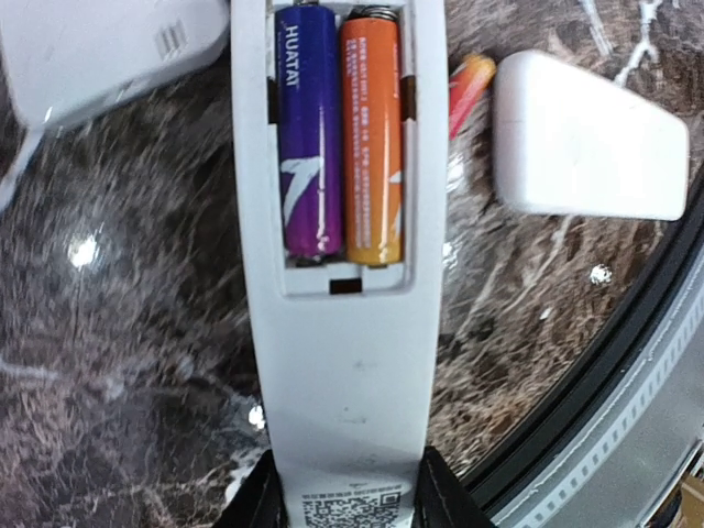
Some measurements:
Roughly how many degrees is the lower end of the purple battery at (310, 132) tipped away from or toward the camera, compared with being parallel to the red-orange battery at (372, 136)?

1° away

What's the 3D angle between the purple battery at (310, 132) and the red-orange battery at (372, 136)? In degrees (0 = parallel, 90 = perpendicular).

1°

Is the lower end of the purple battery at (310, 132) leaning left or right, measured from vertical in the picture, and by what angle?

1° right

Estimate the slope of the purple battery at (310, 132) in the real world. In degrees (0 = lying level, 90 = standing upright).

4°

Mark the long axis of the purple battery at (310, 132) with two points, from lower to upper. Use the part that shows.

(313, 259) and (310, 5)

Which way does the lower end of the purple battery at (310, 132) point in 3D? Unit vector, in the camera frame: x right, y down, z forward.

x=0.00, y=0.96, z=0.30

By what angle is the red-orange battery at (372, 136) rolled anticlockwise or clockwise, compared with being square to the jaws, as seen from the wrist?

1° clockwise

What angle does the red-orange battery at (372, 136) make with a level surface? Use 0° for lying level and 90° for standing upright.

3°

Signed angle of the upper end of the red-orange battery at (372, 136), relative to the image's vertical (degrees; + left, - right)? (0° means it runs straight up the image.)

0

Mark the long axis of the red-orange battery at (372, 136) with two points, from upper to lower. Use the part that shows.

(371, 8) and (371, 265)

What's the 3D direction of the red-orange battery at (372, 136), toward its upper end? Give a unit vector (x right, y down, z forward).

x=0.00, y=-0.96, z=-0.28

